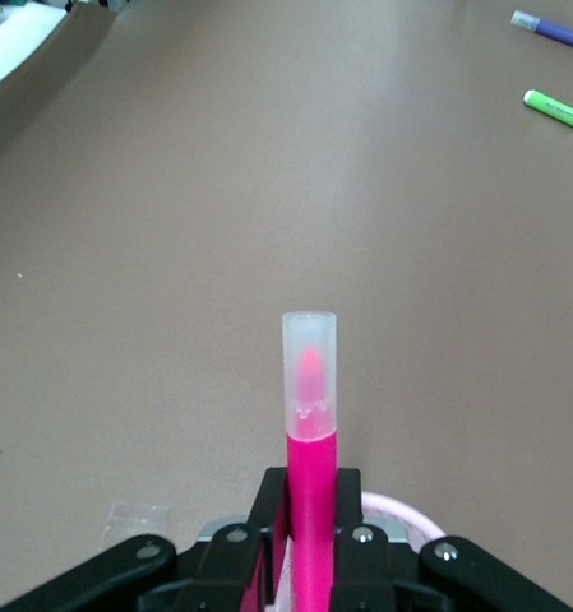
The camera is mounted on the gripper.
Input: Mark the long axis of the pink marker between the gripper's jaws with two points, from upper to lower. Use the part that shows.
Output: x=310, y=312 and x=313, y=611
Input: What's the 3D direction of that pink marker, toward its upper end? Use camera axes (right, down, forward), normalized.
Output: x=-0.02, y=-0.99, z=-0.11
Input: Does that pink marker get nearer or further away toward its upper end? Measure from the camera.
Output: nearer
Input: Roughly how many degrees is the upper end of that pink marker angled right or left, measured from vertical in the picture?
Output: left by 1 degree
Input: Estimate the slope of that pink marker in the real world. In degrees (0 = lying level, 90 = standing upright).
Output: 43 degrees
